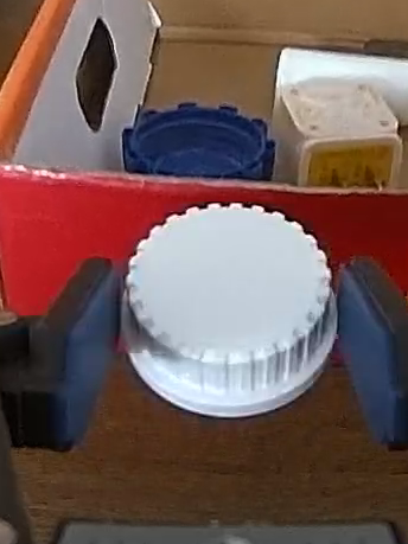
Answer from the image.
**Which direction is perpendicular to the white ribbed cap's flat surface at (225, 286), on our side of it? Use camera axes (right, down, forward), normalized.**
(-0.06, -0.67, -0.74)

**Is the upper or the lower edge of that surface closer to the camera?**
lower

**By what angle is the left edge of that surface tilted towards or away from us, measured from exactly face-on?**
3 degrees away

